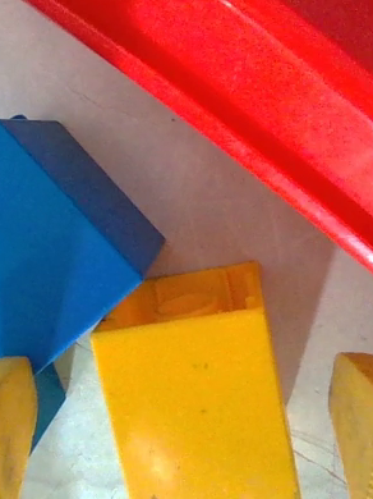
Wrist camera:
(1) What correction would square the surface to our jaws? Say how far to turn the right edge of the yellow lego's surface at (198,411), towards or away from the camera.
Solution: turn it 6 deg away from the camera
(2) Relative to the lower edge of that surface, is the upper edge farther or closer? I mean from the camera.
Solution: closer
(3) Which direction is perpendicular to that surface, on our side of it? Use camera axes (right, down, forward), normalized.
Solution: [-0.09, 0.25, -0.96]
